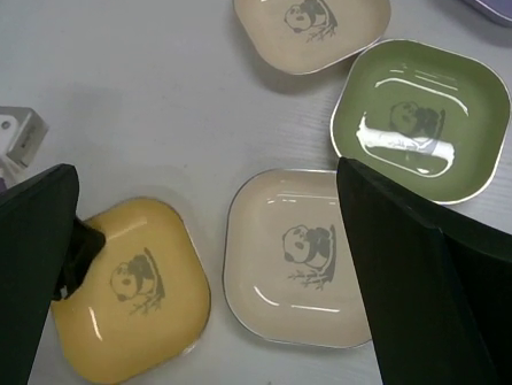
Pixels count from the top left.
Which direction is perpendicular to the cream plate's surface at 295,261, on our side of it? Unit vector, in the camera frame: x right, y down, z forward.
(-0.05, -0.19, -0.98)
